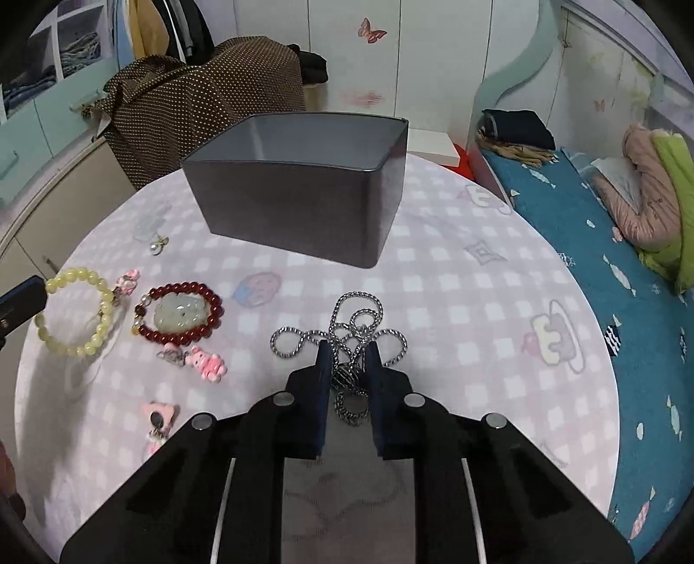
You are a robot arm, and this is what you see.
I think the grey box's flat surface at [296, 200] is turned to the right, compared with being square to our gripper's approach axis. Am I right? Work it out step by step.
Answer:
Normal (right, down, forward): [-0.33, 0.75, -0.57]
Fingers: [0.00, -0.25, 0.97]
Result: no
